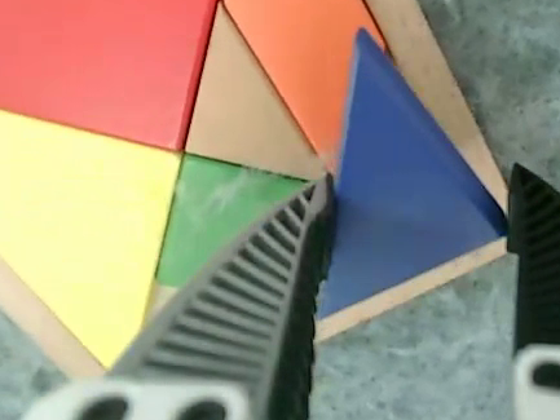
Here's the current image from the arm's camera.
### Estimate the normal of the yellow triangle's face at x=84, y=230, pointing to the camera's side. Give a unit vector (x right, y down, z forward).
[-0.07, 0.48, -0.88]

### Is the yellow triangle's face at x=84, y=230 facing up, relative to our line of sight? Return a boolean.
False

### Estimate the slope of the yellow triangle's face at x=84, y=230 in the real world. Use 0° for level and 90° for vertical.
3 degrees

